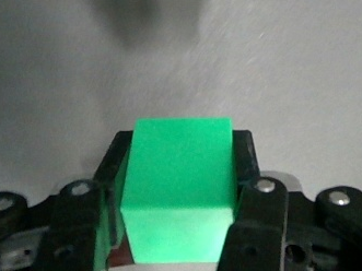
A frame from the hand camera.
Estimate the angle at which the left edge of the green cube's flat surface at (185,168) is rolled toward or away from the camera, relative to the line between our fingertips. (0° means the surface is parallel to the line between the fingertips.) 2 degrees toward the camera
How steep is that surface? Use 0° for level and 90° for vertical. 88 degrees
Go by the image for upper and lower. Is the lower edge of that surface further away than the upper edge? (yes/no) No
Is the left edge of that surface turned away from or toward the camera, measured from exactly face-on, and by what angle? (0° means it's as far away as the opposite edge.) 2 degrees away from the camera
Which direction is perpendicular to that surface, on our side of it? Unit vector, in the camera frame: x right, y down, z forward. [-0.03, -0.64, -0.77]
